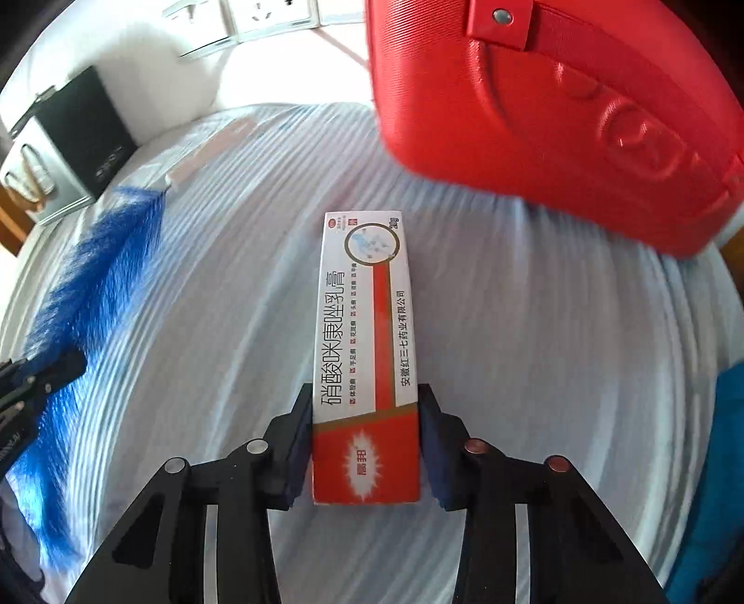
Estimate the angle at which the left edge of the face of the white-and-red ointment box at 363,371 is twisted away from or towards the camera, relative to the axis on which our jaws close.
away by 2 degrees
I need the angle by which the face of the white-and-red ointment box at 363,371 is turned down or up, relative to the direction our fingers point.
up by 39 degrees
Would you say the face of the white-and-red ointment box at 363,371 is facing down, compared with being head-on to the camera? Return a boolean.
false
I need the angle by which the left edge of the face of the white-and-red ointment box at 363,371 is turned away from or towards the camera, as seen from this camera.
away by 2 degrees
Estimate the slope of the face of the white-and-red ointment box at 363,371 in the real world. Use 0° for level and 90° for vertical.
2 degrees
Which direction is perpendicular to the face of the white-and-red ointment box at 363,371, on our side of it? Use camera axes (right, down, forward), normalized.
(-0.01, -0.46, -0.89)
